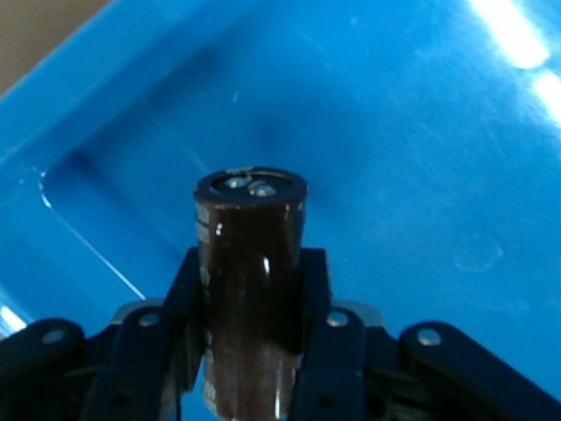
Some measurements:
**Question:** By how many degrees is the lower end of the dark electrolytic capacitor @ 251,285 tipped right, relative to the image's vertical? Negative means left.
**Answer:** -2

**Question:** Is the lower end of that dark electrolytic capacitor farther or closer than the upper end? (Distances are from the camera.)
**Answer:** Farther

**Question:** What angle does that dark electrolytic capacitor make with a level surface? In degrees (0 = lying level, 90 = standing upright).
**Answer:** 13 deg

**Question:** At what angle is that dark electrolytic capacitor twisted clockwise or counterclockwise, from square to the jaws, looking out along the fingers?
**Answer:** Clockwise by 4 deg

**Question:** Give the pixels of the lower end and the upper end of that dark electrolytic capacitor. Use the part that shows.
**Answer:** 246,420 and 255,168

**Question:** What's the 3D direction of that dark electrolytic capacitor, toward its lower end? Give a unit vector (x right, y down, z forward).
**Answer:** x=-0.04, y=0.94, z=0.33

